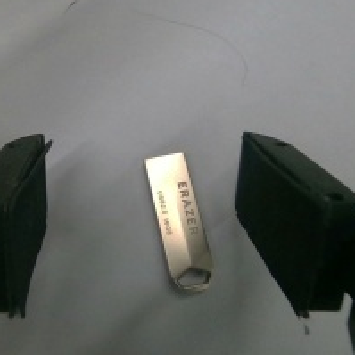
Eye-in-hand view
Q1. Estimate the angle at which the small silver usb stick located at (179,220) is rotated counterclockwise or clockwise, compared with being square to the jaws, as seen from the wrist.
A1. 13 deg counterclockwise

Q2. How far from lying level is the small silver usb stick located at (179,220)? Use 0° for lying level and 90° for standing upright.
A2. 2 deg

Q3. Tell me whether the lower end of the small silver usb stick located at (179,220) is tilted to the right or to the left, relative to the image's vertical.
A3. to the right

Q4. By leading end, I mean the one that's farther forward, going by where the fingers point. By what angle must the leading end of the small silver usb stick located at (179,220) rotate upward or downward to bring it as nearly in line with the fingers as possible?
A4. turn it 53 deg downward

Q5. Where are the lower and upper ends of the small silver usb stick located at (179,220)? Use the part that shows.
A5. (196,290) and (163,154)

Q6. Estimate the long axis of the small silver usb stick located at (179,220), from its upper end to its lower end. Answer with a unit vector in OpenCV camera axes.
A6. x=0.23, y=0.95, z=-0.21

